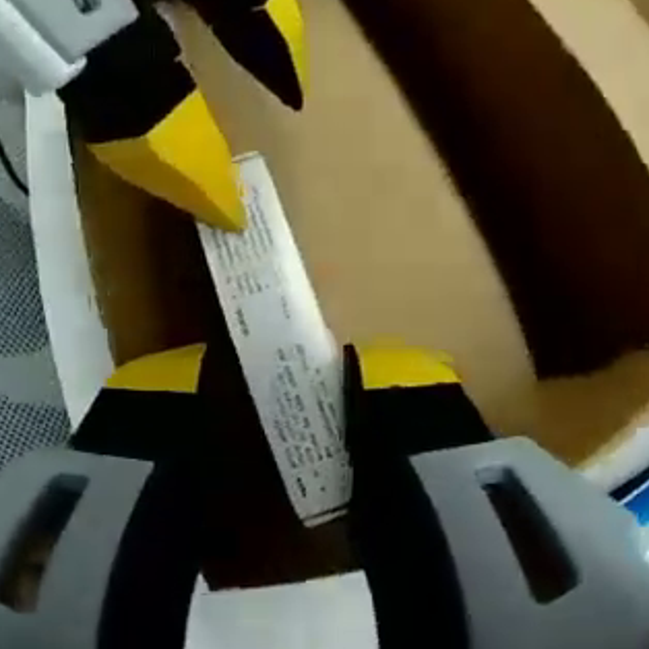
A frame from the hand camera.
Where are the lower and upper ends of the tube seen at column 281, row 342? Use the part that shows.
column 335, row 521 and column 232, row 158
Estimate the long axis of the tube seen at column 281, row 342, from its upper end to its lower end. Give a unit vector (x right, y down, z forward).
[0.29, 0.95, -0.12]
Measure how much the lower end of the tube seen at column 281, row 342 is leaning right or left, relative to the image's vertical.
Right by 16°.
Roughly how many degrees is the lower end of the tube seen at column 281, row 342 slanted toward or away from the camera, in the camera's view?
Toward by 8°.
